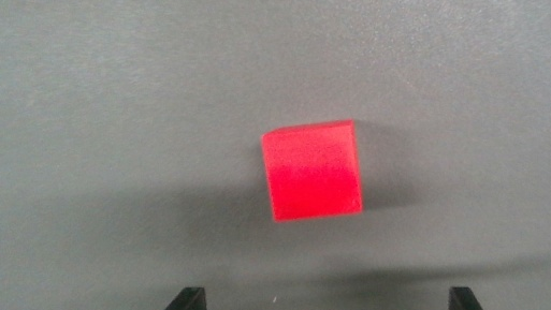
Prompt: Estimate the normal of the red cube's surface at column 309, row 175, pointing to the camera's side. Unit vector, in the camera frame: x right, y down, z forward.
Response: x=-0.16, y=0.12, z=-0.98

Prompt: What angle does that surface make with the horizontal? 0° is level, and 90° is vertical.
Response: 2 deg.

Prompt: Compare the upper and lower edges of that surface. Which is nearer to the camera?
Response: Upper.

